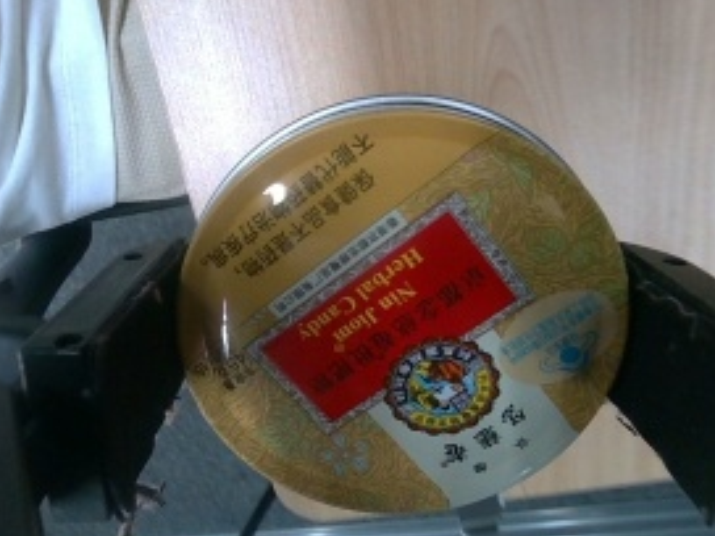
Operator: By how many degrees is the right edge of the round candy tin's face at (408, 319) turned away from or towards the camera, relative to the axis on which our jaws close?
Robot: Towards the camera by 2 degrees
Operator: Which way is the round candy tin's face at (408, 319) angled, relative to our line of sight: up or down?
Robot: Down
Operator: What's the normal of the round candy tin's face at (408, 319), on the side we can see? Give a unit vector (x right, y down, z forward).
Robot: (0.00, 0.32, -0.95)
